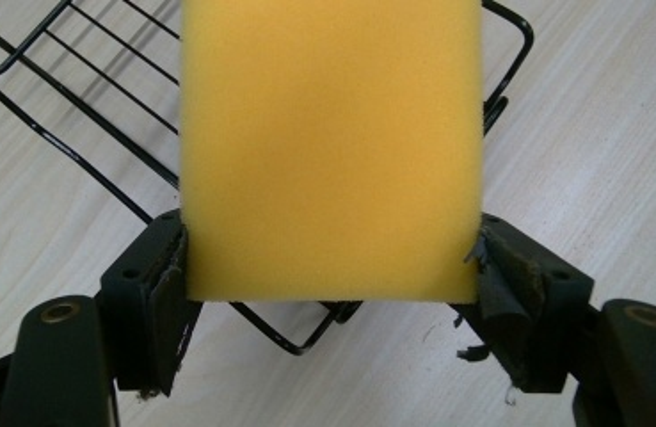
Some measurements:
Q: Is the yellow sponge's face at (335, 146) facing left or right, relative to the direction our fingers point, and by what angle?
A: left by 1 degree
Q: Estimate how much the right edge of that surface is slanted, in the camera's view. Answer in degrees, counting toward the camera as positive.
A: -5
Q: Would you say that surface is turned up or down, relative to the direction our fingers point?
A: up
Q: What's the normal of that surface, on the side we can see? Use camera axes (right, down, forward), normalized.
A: [0.07, 0.02, -1.00]
